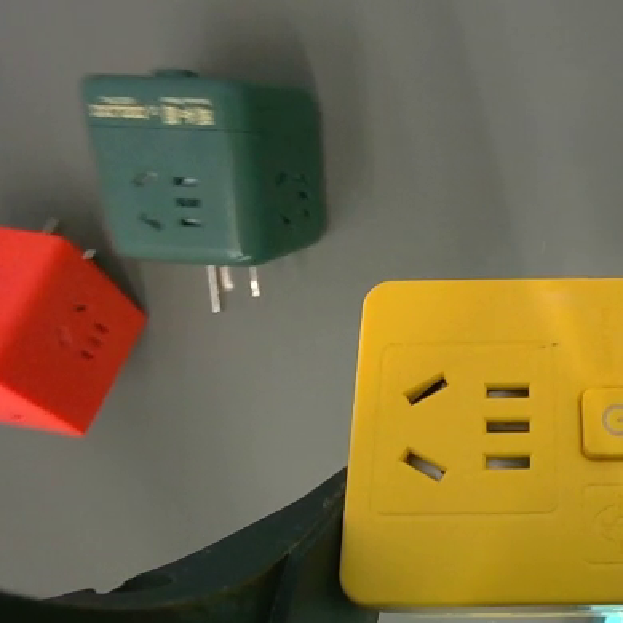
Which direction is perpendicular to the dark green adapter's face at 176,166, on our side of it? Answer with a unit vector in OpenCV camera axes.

(-0.43, 0.26, -0.86)

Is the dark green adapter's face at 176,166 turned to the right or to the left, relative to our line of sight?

Left

